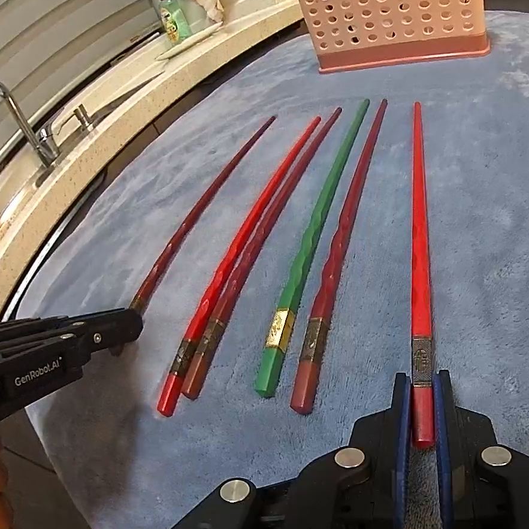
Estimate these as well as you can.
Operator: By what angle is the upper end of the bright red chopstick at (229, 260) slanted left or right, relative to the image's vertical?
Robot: 28° right
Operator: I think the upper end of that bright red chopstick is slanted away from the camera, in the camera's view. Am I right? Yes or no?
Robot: yes
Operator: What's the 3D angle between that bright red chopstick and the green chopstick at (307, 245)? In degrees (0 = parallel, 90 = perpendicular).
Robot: 4°
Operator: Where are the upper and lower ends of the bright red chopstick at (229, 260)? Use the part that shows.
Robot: (319, 117) and (162, 414)
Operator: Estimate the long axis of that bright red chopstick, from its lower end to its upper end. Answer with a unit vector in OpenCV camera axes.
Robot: [0.38, -0.78, 0.50]
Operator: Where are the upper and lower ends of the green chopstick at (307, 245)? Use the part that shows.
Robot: (368, 99) and (262, 397)
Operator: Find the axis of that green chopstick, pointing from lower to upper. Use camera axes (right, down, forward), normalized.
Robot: [0.32, -0.78, 0.54]
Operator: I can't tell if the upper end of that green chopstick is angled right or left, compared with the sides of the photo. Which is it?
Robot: right
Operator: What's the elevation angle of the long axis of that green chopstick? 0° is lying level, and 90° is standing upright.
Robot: 1°
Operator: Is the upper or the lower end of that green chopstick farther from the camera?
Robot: upper
